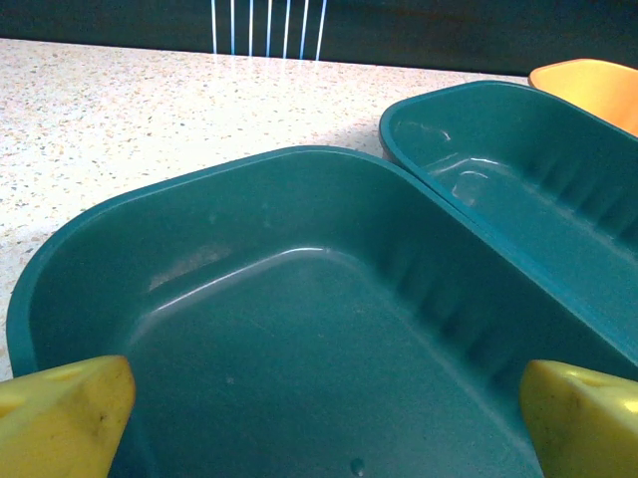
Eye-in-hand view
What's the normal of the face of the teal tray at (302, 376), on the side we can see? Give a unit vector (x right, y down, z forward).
x=0.14, y=-0.67, z=-0.73
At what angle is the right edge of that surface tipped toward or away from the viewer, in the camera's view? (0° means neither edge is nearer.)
away by 7 deg
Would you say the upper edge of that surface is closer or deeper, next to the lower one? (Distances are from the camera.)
deeper
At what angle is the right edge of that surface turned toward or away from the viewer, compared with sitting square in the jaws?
away by 9 deg
